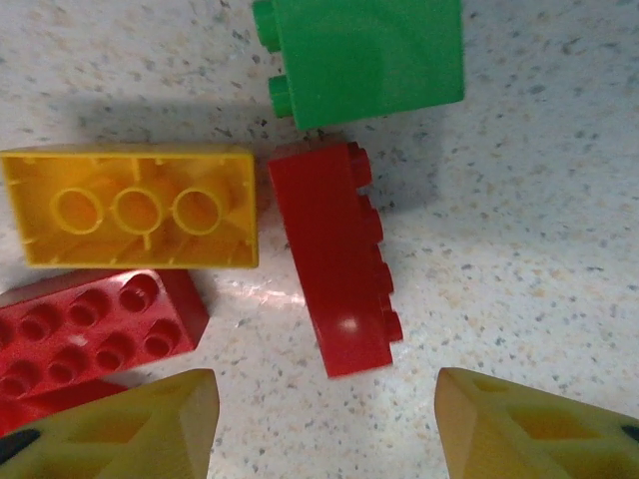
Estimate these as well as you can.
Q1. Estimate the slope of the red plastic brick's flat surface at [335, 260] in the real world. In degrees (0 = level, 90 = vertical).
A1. 1 degree

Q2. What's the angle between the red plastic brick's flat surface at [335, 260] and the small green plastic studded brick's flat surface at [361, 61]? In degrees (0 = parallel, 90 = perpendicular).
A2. 4 degrees

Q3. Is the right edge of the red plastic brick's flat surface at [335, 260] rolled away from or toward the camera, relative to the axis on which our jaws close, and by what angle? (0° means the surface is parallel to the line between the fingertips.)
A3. 1 degree away

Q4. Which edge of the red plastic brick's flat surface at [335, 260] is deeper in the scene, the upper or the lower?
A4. lower

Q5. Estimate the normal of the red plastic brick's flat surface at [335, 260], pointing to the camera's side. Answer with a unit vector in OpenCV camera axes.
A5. x=0.01, y=0.33, z=-0.94

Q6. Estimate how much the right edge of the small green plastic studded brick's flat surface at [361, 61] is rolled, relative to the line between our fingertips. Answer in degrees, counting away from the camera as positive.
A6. 1

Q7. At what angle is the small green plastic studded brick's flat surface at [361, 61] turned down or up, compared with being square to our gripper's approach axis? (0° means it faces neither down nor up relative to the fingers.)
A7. 2 degrees up

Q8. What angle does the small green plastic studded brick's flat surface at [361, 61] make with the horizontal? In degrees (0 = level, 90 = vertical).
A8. 4 degrees

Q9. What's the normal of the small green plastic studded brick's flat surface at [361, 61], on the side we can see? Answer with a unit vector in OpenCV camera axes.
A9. x=0.01, y=0.39, z=-0.92

